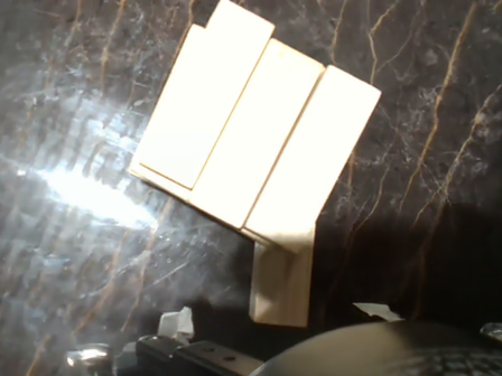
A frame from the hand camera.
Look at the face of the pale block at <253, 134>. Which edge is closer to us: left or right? the left edge
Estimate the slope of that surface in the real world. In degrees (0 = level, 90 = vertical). 1 degree
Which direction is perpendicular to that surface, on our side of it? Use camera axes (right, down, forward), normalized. x=0.16, y=-0.06, z=-0.98
